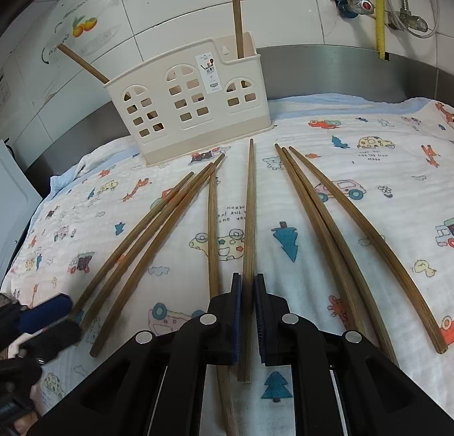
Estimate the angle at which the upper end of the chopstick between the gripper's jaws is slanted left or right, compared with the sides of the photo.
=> 2° right
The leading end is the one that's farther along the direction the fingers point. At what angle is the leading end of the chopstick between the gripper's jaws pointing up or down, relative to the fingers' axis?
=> 39° up
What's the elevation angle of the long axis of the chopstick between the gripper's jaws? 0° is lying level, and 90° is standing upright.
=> 1°
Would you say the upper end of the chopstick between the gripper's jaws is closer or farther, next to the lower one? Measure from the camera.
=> Farther
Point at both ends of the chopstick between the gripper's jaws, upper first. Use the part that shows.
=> column 252, row 138 and column 244, row 382
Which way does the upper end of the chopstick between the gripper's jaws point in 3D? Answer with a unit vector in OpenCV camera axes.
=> [0.09, -0.77, 0.63]
